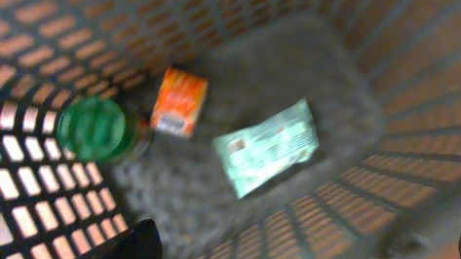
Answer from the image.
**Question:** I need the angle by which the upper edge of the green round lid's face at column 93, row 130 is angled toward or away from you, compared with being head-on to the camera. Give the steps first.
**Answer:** Normal (right, down, forward): (-0.14, -0.10, -0.99)
Result: 6 deg away.

